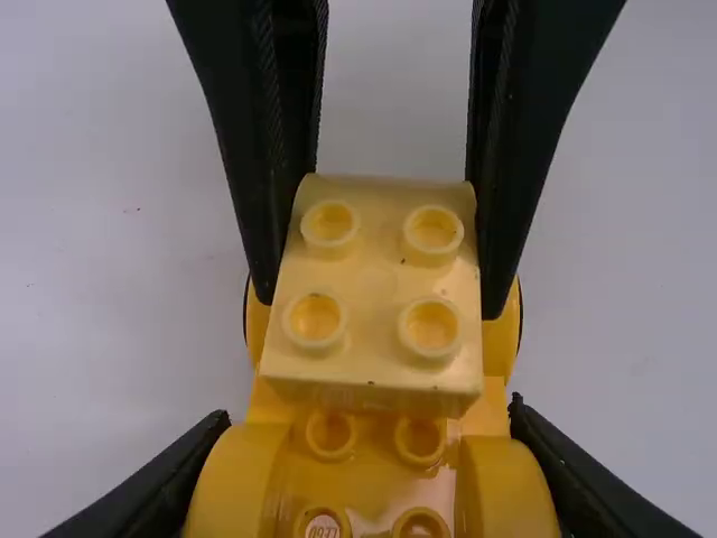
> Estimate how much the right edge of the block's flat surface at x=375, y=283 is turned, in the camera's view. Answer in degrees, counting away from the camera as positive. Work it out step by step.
Normal (right, down, forward): (0.00, -0.45, -0.89)
Result: 2
